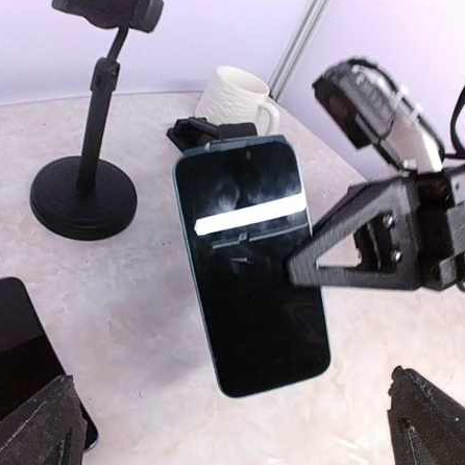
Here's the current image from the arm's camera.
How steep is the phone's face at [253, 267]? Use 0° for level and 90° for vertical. 49°
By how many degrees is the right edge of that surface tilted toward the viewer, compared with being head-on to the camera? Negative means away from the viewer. -9
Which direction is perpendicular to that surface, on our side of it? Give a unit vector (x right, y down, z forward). x=0.10, y=0.04, z=-0.99
